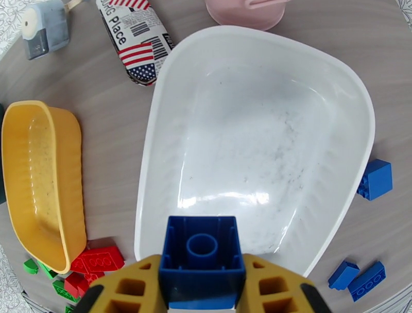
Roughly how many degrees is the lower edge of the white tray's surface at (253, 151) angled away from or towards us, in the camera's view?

Away from us by 7 degrees.

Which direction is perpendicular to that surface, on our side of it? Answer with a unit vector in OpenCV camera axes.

x=-0.12, y=0.15, z=-0.98

